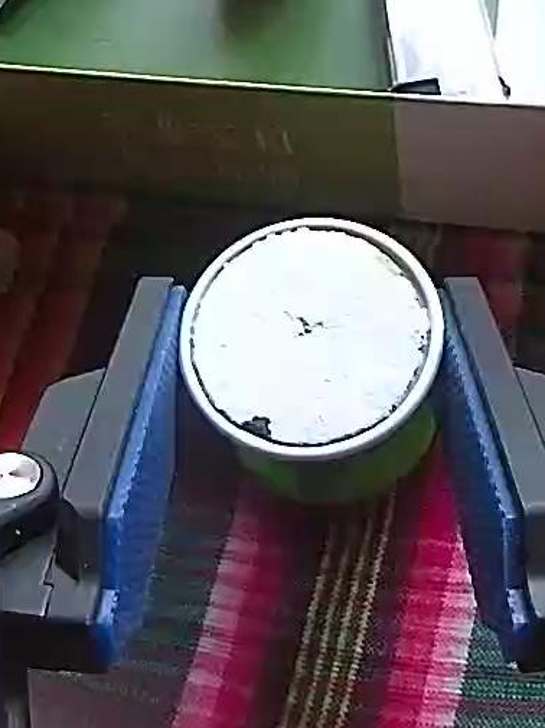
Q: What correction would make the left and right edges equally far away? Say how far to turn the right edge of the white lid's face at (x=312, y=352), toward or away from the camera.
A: Turn it 7 deg away from the camera
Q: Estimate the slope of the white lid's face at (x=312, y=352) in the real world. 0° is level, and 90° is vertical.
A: 1 deg
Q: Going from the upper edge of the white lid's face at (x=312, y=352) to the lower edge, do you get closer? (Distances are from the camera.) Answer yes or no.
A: Yes
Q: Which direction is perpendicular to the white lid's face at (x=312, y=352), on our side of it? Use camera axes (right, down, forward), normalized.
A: x=-0.15, y=-0.38, z=-0.91
